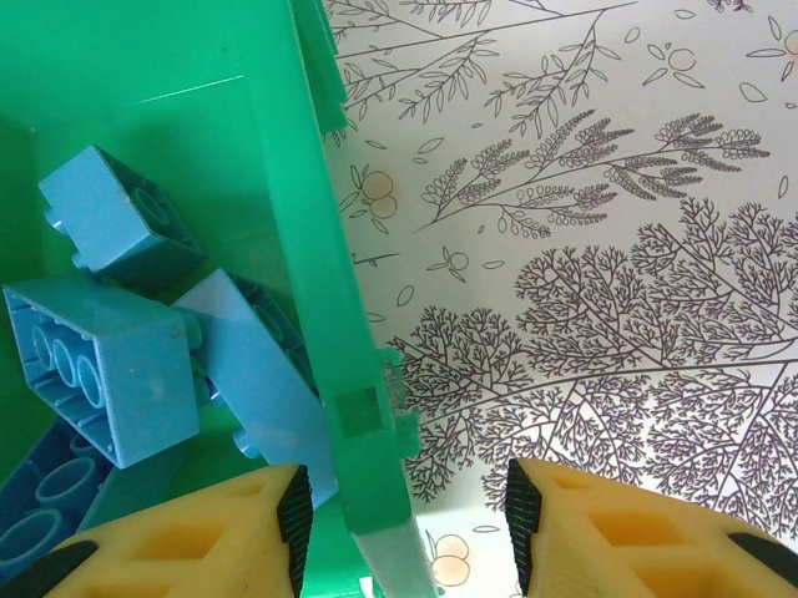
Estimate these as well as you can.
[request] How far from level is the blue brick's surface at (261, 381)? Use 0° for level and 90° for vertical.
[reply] 2°
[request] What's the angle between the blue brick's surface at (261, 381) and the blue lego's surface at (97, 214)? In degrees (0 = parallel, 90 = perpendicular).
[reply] 1°
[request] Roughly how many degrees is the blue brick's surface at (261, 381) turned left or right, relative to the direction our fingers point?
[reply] left by 3°
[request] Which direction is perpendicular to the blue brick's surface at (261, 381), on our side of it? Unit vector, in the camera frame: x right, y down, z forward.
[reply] x=-0.06, y=-0.12, z=-0.99
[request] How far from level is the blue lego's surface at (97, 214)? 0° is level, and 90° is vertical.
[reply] 2°
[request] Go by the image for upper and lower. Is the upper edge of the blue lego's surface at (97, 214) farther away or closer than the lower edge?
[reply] farther away
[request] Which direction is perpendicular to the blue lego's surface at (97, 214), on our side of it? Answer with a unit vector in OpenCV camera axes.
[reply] x=-0.06, y=-0.13, z=-0.99
